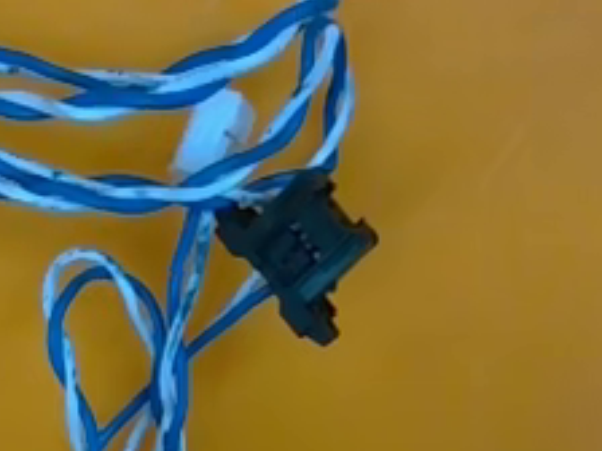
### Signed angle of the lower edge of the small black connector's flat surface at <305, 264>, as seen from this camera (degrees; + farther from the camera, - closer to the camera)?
4

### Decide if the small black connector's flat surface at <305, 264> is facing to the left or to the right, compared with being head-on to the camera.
left

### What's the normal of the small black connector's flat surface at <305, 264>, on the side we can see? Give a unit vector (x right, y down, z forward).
(-0.21, 0.03, -0.98)

